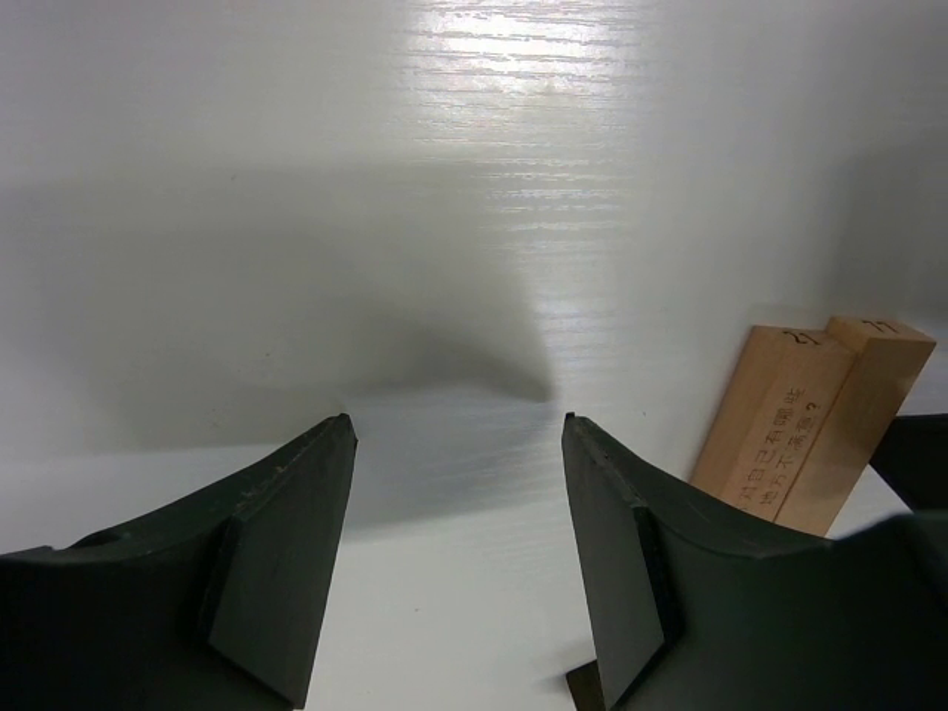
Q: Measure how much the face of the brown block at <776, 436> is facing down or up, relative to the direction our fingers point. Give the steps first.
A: Normal (right, down, forward): [0.17, 0.47, -0.86]
Fingers: [0.00, -0.76, 0.65]
Result: up by 21 degrees
